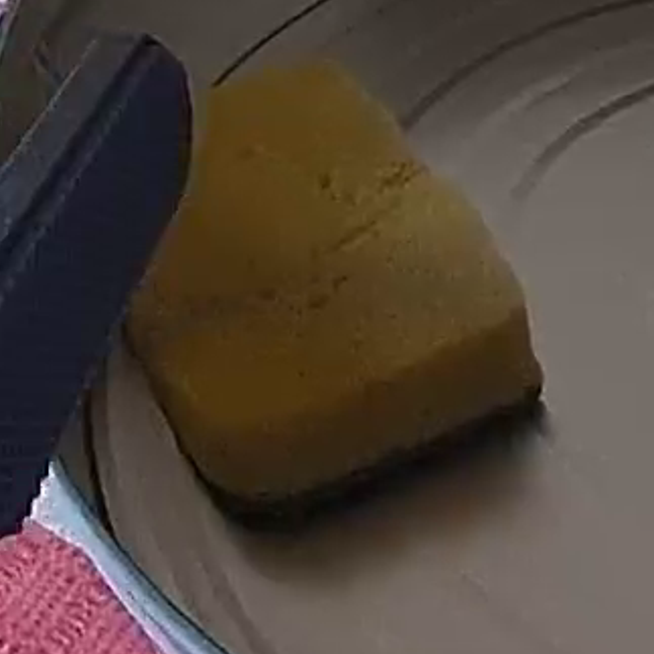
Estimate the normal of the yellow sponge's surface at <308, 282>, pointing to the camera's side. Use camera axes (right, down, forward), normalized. x=-0.09, y=-0.54, z=-0.84
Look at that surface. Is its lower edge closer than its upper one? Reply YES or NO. YES
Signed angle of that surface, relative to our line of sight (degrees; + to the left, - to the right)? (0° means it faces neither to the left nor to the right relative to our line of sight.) 7
